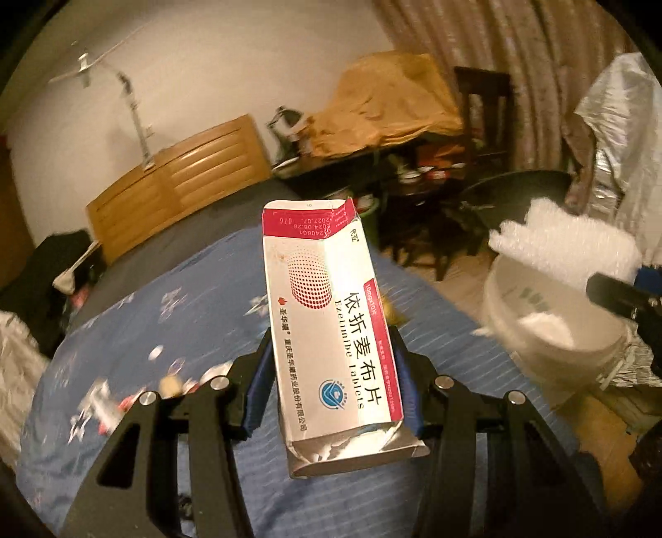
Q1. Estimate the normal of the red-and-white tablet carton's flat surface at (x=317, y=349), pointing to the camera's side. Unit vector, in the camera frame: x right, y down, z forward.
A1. x=0.15, y=-0.52, z=-0.84

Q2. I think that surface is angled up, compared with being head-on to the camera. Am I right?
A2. Yep

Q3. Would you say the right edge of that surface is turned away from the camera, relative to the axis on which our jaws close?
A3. Yep

